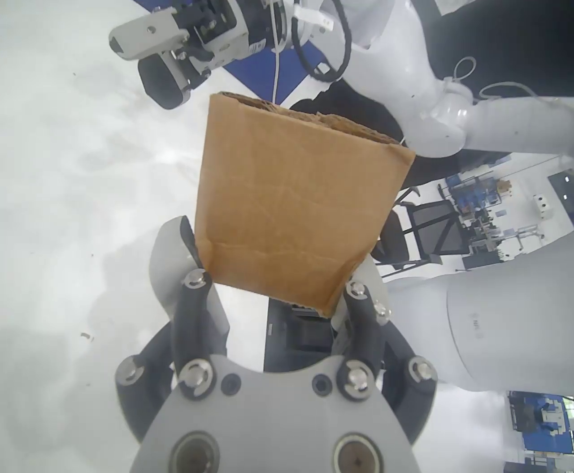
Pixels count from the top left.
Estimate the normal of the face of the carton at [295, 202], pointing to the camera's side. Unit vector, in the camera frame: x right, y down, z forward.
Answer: (-0.01, 0.35, -0.94)
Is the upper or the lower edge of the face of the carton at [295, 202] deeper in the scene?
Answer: lower
